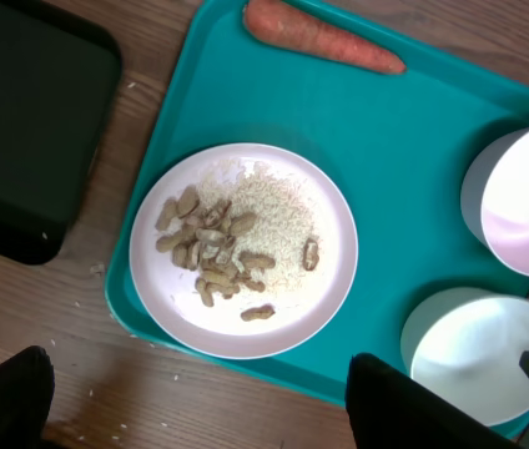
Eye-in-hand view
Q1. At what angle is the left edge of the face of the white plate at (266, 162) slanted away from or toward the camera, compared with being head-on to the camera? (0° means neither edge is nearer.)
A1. 8° toward the camera

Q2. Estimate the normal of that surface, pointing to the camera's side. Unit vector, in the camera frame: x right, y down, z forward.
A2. [0.13, 0.26, -0.96]

